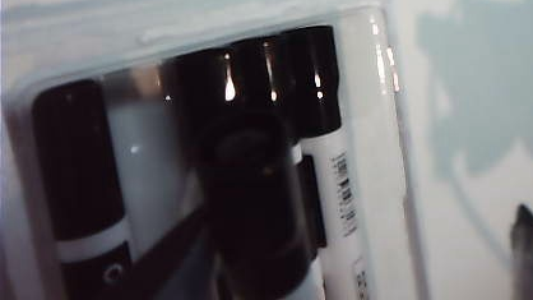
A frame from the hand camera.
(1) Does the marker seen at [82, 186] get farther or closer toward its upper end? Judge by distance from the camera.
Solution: closer
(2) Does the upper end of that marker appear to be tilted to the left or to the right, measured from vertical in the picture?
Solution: to the left
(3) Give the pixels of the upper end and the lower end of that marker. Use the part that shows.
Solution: [63, 84] and [103, 293]
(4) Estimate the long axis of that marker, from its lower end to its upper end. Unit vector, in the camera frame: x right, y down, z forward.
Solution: (-0.19, -0.95, -0.26)
